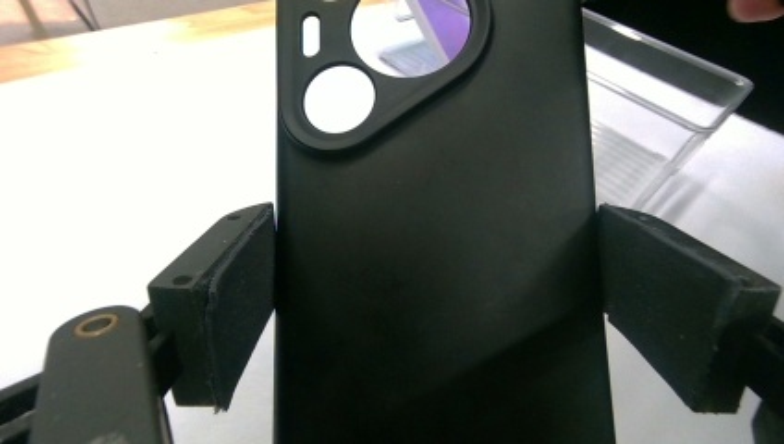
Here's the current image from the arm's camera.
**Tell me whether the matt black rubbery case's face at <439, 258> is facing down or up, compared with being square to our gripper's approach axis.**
Up.

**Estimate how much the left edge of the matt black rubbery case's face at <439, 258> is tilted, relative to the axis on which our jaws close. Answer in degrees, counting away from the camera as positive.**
2

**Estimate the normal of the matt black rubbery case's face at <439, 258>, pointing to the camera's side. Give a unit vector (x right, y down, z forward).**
x=-0.04, y=-0.07, z=-1.00

